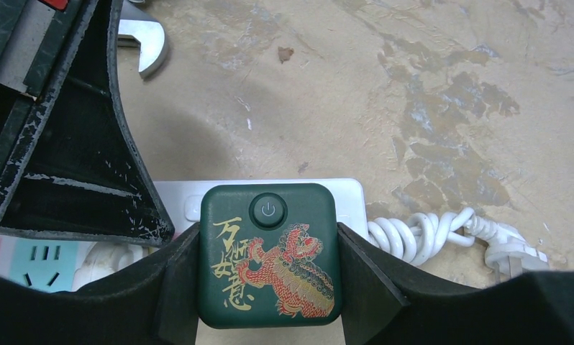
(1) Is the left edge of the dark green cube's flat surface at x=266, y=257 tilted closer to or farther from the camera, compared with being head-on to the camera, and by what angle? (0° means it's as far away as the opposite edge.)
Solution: 0 degrees
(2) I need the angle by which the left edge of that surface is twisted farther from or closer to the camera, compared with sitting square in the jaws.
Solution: 1 degree closer to the camera
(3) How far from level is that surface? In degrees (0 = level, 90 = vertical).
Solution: 3 degrees
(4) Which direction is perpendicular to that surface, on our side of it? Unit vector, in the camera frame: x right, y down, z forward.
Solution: (0.06, -0.36, -0.93)
